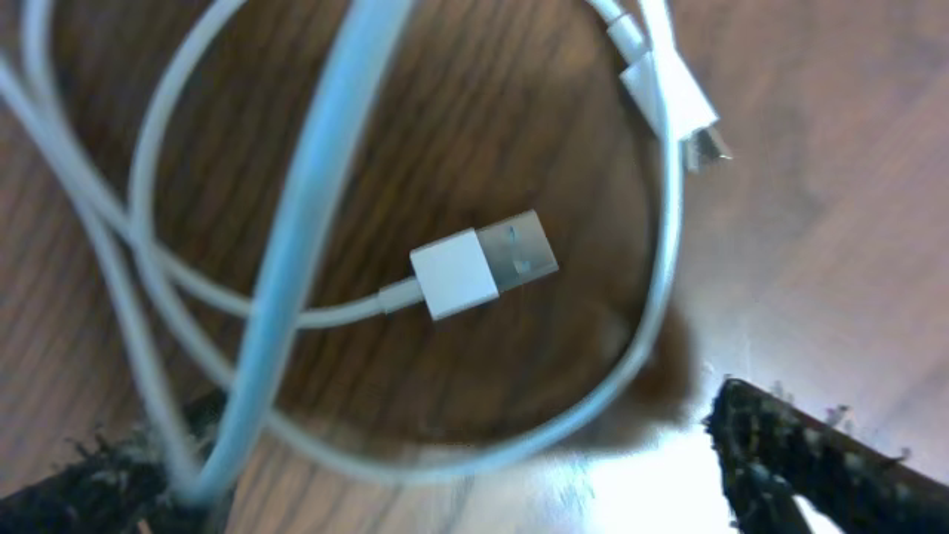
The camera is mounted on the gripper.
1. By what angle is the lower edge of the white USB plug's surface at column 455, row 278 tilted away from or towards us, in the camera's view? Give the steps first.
Normal (right, down, forward): [-0.01, 0.09, -1.00]
Result: 6° away from us.
